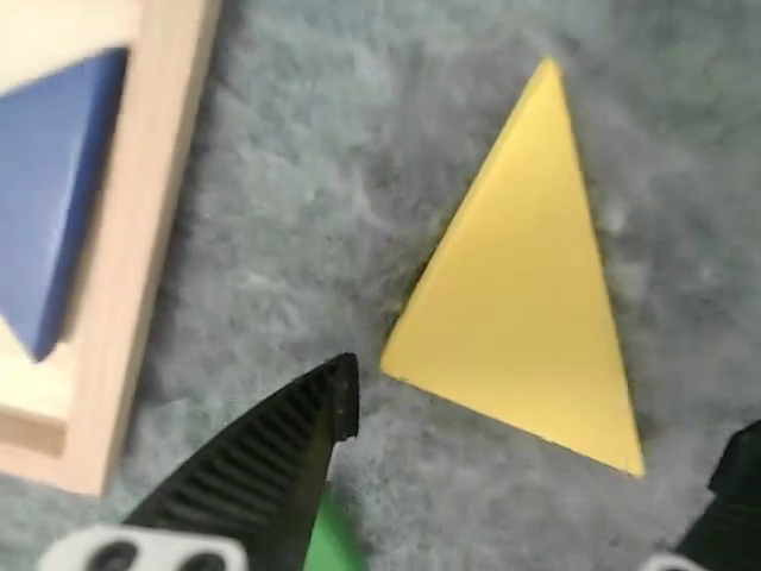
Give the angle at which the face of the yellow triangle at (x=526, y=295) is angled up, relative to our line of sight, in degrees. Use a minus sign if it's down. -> -23
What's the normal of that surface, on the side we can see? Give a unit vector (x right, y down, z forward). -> x=-0.04, y=0.37, z=-0.93
